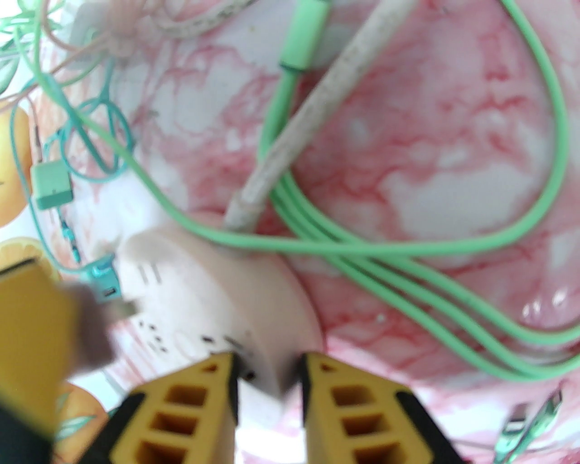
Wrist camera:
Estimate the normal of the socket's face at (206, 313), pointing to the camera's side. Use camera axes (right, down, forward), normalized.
x=-0.52, y=0.28, z=-0.81
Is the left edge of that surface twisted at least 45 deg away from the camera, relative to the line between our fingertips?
No.
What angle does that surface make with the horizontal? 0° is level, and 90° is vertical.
3 deg.
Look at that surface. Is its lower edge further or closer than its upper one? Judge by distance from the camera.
Further.
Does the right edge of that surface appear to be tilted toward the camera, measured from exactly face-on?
Yes.
